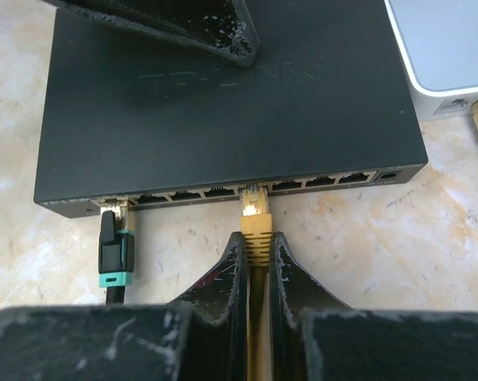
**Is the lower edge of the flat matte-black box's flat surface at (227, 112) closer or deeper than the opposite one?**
Closer

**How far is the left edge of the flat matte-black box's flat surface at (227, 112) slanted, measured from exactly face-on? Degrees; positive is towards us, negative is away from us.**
-8

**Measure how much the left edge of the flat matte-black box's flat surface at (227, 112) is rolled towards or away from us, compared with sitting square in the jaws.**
1 deg away

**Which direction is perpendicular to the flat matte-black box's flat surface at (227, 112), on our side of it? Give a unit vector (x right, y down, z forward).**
x=-0.09, y=-0.31, z=-0.95

